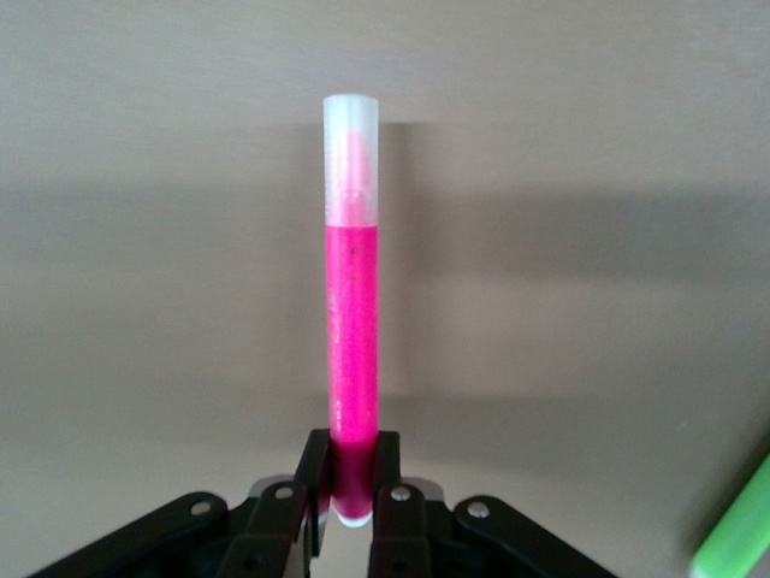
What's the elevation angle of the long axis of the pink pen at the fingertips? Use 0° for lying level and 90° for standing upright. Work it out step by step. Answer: Ends: upper column 348, row 94; lower column 355, row 526
Axis, lower to upper (right, down, forward): [0.00, -0.99, -0.15]
Up: [-0.12, 0.29, -0.95]
Result: 8 deg
